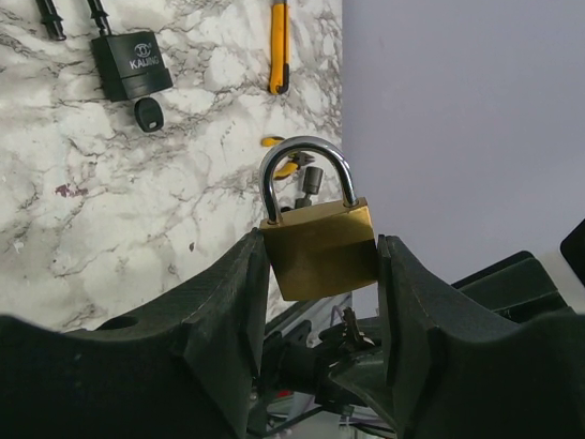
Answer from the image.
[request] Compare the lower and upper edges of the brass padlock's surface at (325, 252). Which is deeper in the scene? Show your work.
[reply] Normal (right, down, forward): x=-0.10, y=0.39, z=-0.91
Result: lower
